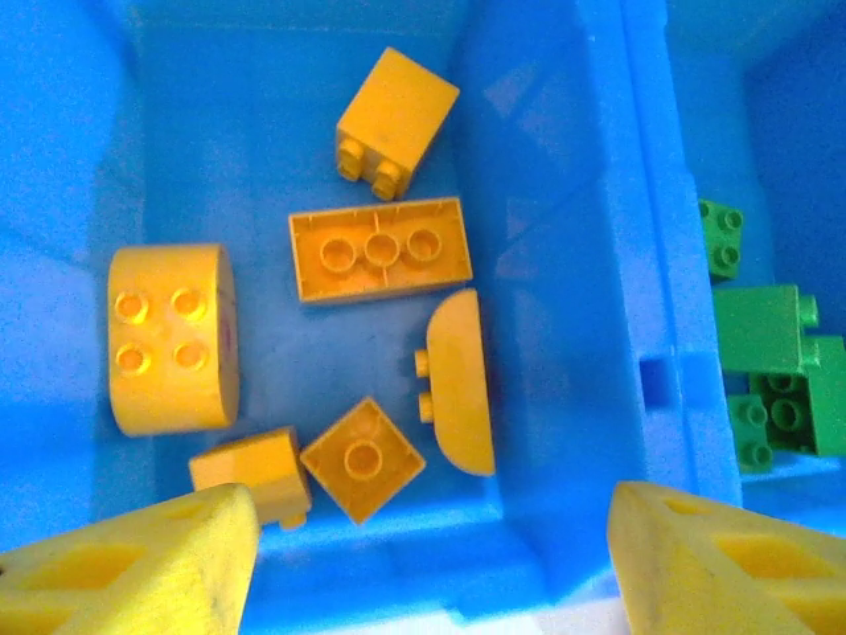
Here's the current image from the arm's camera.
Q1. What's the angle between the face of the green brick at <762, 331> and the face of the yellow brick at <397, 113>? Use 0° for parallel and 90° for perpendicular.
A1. 45 deg

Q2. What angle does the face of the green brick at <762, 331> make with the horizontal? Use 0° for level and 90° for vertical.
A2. 45 deg

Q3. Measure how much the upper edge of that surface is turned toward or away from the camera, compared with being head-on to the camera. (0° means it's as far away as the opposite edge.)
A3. away by 4 deg

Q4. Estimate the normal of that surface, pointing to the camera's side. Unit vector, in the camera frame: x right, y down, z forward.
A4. (-0.58, -0.10, -0.81)

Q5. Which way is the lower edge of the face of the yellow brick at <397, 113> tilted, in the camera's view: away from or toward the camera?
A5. toward

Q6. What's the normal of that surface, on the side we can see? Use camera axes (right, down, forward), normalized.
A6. (0.17, -0.18, -0.97)

